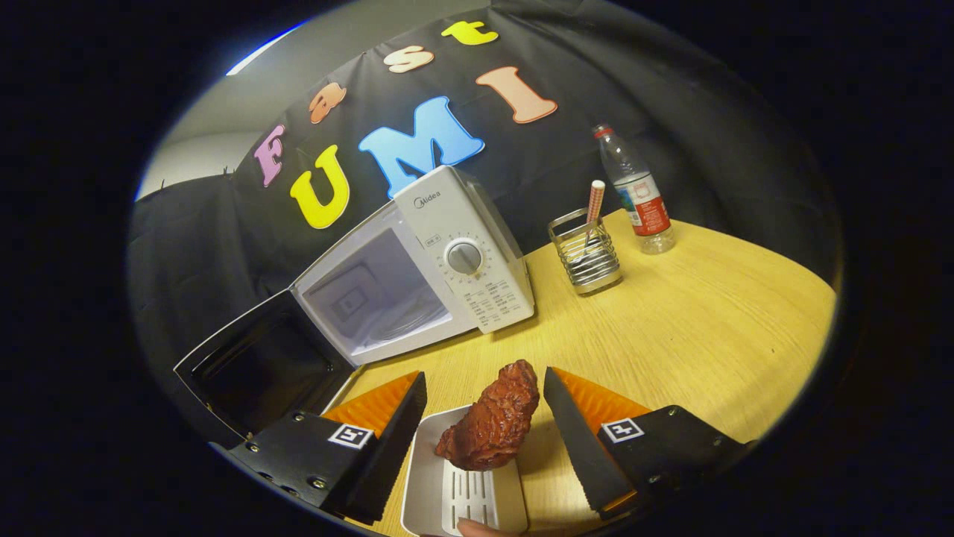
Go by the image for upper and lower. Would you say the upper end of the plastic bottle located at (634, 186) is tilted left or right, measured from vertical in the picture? left
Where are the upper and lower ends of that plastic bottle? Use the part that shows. (597, 125) and (660, 252)
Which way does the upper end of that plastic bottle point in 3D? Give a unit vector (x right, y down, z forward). x=-0.47, y=-0.87, z=-0.16
